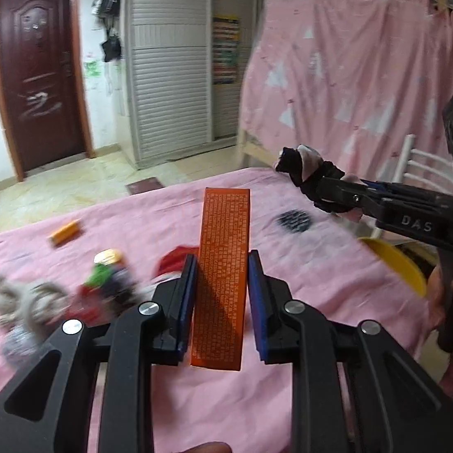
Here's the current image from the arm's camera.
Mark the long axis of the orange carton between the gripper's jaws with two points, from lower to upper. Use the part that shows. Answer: (x=212, y=369) and (x=230, y=187)
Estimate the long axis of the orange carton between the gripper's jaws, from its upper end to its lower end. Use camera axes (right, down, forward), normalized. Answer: (-0.08, 0.89, -0.45)
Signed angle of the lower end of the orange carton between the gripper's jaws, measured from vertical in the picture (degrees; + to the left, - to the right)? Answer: 6
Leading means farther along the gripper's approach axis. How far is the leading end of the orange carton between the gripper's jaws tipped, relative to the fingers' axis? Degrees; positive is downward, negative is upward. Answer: -41
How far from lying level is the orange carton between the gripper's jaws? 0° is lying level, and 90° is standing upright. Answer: 24°
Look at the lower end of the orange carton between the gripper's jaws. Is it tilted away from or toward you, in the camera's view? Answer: Toward
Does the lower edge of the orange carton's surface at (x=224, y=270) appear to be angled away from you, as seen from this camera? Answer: No
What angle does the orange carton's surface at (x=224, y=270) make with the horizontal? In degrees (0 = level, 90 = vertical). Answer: 25°
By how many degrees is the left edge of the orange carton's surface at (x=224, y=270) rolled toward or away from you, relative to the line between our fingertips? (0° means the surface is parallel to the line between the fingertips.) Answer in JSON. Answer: {"direction": "away", "degrees": 7}
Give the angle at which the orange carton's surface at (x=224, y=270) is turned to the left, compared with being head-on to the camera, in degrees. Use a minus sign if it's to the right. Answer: 6
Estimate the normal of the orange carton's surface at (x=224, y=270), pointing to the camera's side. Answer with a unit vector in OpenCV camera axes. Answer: (-0.09, -0.46, -0.88)
